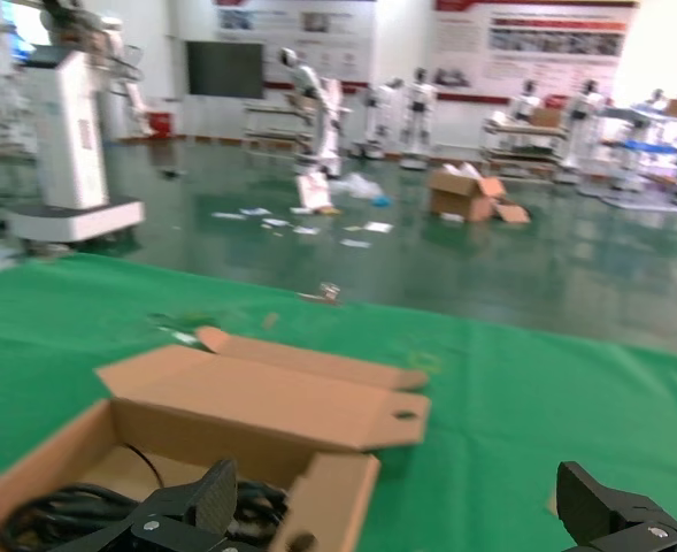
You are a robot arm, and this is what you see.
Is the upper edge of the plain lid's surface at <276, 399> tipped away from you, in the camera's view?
yep
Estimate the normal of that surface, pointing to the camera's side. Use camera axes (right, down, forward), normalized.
[0.14, -0.99, -0.08]
